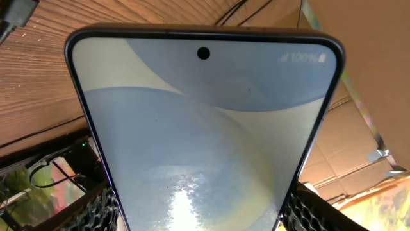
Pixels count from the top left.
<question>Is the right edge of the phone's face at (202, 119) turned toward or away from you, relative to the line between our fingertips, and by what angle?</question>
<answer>0 degrees</answer>
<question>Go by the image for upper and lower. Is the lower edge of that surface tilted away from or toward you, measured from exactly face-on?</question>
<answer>Away</answer>
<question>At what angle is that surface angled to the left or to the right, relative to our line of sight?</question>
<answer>Left by 1 degree</answer>
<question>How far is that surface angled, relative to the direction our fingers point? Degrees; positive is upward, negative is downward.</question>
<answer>-5</answer>
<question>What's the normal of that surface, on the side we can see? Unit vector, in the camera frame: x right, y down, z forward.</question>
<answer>x=0.00, y=0.52, z=-0.85</answer>
